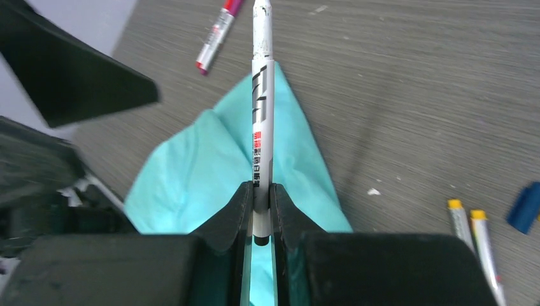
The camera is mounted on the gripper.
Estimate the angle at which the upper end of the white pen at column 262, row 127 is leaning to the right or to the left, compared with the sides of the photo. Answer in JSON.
{"direction": "none", "degrees": 0}
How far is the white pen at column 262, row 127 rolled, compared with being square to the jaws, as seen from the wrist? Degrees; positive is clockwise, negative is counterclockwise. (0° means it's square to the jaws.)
1
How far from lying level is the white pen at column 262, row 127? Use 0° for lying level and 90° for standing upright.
27°
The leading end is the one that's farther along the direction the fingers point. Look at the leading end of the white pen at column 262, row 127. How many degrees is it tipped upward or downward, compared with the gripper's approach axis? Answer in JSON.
{"direction": "up", "degrees": 57}
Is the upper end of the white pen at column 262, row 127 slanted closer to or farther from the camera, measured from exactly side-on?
Closer
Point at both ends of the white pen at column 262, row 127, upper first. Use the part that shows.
column 263, row 0 and column 262, row 245
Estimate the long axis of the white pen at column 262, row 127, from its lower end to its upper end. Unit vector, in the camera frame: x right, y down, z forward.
(0.01, -0.96, -0.28)
